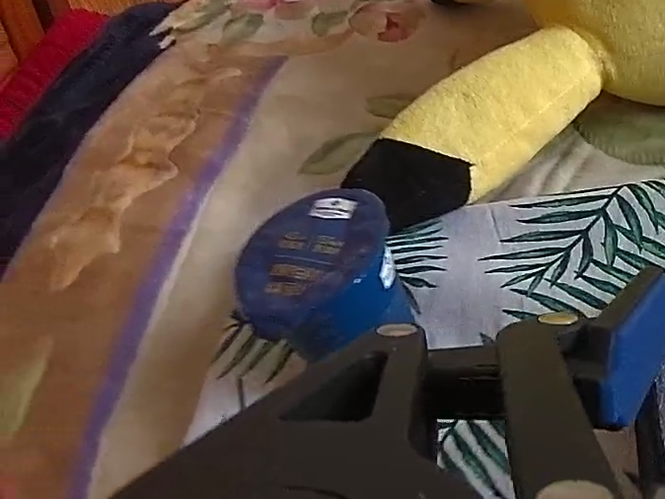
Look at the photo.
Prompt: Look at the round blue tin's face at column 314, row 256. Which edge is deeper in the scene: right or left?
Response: The left edge

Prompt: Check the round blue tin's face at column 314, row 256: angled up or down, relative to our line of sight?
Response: Up

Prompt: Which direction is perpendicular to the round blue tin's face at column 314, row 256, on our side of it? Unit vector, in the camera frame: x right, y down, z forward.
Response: (-0.38, -0.69, -0.62)

